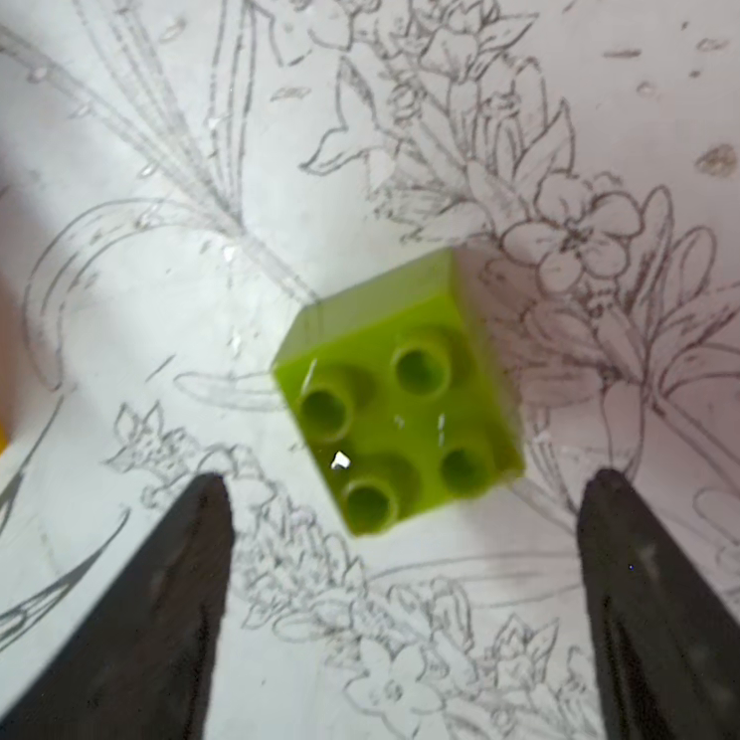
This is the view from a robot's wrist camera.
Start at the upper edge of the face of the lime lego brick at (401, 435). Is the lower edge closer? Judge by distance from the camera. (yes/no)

no

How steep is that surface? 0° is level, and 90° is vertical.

2°

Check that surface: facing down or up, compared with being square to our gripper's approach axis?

up

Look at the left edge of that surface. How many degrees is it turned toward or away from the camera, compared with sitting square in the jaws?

5° away from the camera

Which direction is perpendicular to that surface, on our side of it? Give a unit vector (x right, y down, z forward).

[-0.14, 0.45, -0.88]

